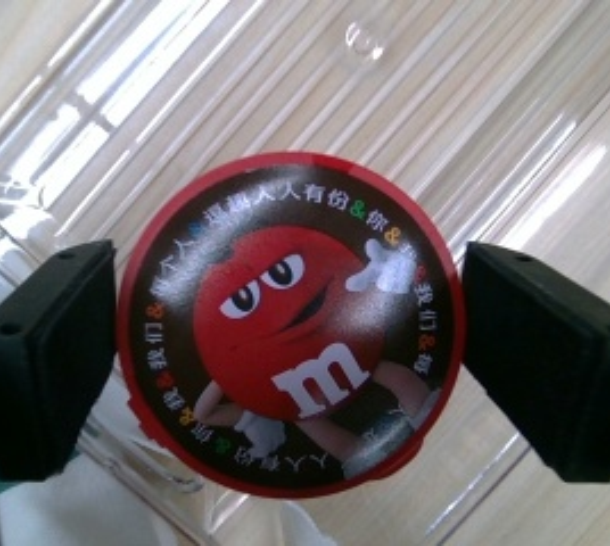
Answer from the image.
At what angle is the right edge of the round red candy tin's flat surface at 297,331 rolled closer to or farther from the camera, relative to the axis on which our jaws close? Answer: closer to the camera by 1 degree
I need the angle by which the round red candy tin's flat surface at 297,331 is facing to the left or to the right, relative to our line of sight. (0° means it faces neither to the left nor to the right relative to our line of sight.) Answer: to the right by 4 degrees
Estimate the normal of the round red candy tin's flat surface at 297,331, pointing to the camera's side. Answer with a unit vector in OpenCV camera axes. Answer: (0.09, 0.03, -1.00)
